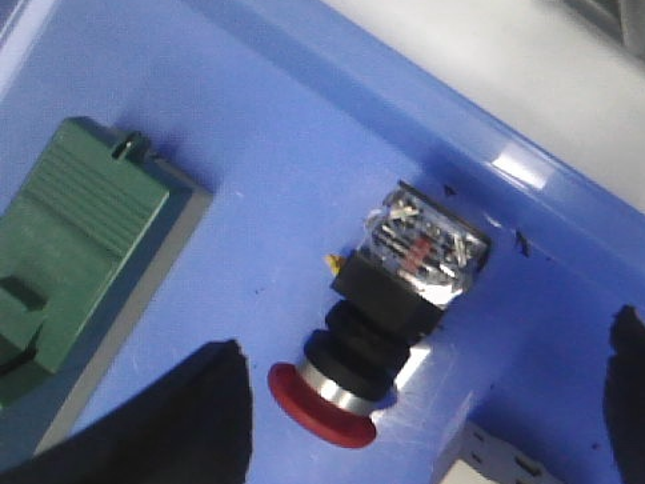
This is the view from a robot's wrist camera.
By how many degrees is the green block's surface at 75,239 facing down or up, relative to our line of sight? 0°
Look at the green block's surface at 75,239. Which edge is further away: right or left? left
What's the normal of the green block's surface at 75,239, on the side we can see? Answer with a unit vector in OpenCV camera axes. [-0.30, 0.00, -0.96]
